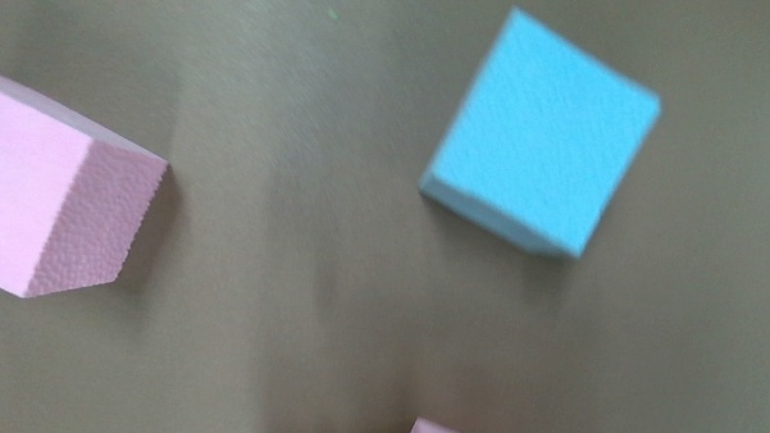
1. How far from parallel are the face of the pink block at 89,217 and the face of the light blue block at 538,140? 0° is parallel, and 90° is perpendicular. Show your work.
Normal (right, down, forward): [0.89, 0.46, -0.04]
Other normal: [0.00, 0.01, -1.00]
Result: 87 deg
